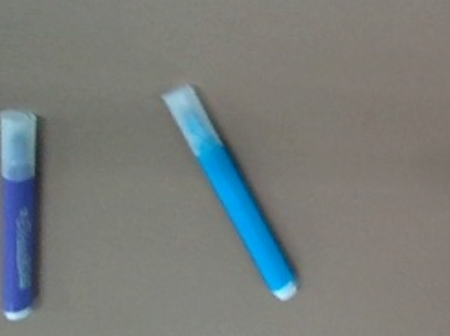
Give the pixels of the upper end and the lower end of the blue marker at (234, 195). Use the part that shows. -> (176, 88) and (290, 297)
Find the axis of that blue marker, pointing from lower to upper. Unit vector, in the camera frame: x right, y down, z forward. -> (-0.44, -0.87, -0.23)
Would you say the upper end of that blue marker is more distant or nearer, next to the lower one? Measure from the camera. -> nearer
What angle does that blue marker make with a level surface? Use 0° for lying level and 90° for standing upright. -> 2°
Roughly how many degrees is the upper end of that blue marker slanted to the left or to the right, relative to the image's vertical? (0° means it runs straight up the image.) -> 29° to the left
